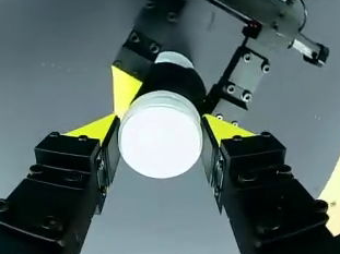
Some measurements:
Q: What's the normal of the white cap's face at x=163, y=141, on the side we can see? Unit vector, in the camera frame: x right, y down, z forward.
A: [0.01, 0.33, -0.95]
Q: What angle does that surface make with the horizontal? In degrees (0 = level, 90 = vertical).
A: 2°
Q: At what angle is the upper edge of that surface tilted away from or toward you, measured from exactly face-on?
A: toward by 23°
